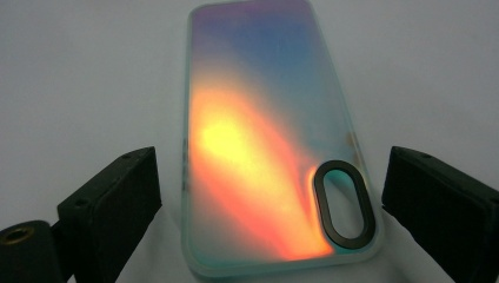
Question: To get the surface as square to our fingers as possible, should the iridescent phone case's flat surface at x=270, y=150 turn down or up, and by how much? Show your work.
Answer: Normal (right, down, forward): (-0.03, -0.45, -0.89)
Fingers: (-0.01, -0.31, 0.95)
Result: turn it down by 45°

